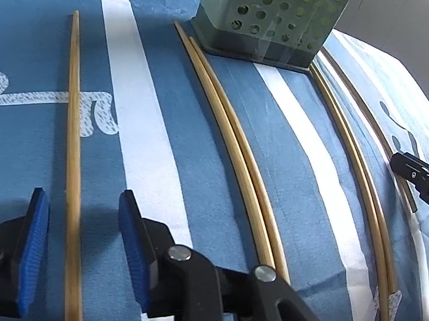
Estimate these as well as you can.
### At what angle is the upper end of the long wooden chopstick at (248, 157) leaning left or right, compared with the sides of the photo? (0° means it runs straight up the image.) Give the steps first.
Ends: upper (191, 36); lower (285, 283)
Result: 21 degrees left

